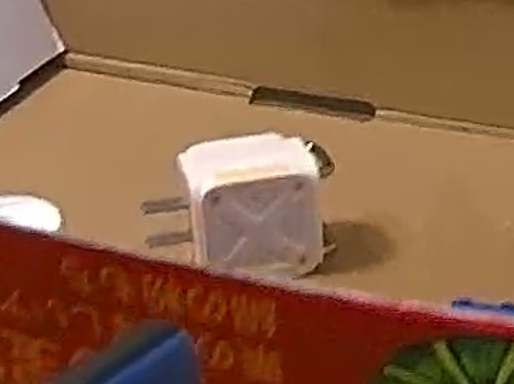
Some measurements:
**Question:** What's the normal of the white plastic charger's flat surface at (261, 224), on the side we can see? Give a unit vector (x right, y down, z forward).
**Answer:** [0.26, 0.43, -0.86]

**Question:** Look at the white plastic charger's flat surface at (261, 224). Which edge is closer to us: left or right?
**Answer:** left

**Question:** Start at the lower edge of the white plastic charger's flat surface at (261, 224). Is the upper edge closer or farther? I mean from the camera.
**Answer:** closer

